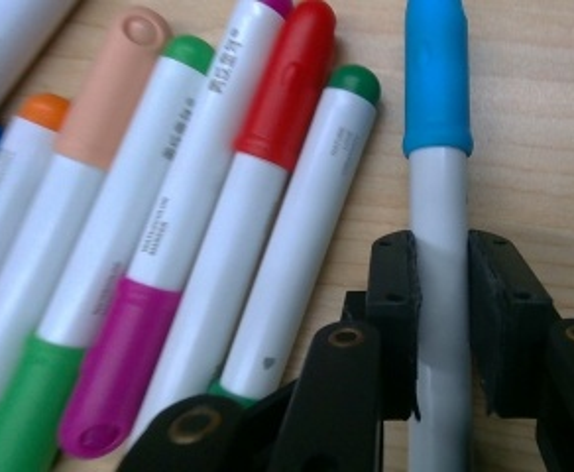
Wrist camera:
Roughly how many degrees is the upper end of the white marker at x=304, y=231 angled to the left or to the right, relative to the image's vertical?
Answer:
21° right.
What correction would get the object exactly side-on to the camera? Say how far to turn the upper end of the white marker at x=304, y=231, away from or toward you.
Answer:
Turn it 1° away from me.
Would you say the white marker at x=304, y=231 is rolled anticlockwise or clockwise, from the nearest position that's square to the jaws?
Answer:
Clockwise.
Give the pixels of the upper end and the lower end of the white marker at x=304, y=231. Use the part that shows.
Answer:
x=366, y=69 and x=240, y=401
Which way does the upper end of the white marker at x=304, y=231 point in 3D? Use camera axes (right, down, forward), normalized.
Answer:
[0.35, -0.94, -0.03]
